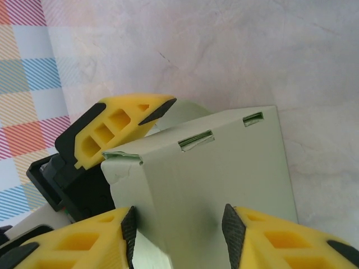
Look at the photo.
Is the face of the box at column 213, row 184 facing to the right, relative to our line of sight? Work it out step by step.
Normal (right, down, forward): x=0.59, y=-0.07, z=-0.81
Result: yes
